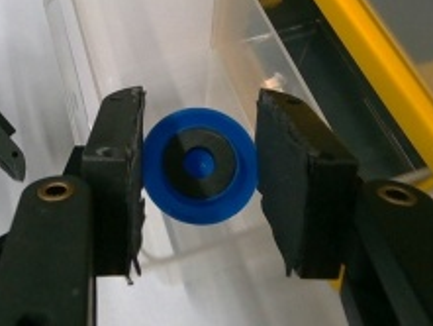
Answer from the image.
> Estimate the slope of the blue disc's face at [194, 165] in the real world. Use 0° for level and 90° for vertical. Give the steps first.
Normal (right, down, forward): (0.13, -0.19, -0.97)
Up: (0.10, -0.35, -0.93)
Result: 10°.
